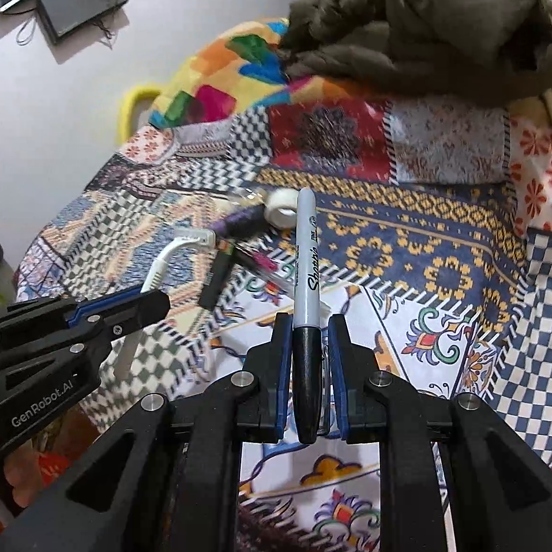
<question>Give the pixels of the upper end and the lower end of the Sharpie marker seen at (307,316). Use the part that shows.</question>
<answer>(307,188) and (307,443)</answer>
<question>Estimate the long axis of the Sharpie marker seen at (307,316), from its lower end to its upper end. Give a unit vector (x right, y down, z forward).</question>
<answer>x=0.07, y=-0.81, z=0.58</answer>
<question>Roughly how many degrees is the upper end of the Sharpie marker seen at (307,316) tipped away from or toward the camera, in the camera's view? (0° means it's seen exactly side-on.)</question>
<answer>34 deg away from the camera</answer>
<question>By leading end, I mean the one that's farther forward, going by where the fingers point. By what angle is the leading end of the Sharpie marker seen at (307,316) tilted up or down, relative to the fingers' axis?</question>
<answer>35 deg up</answer>
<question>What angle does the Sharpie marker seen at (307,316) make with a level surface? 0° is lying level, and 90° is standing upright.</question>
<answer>3 deg</answer>
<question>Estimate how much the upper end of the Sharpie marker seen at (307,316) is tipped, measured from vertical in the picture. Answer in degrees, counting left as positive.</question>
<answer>0</answer>
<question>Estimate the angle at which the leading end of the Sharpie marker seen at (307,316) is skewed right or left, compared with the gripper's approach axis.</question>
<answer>0 deg</answer>
